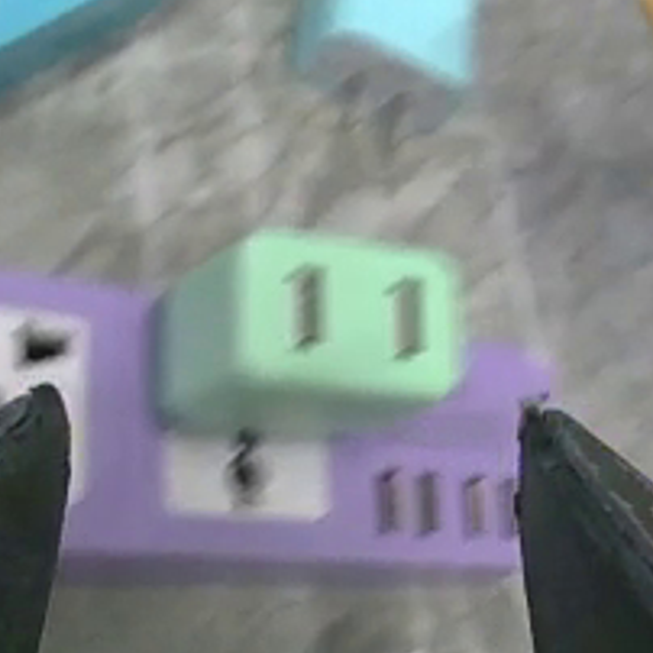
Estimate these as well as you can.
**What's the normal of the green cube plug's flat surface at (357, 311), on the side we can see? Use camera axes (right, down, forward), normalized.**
(0.44, -0.25, -0.86)

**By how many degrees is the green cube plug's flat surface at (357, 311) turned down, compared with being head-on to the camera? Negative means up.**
-17

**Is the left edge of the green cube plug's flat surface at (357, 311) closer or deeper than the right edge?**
Closer

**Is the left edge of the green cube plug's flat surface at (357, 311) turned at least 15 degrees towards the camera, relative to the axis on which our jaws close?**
Yes

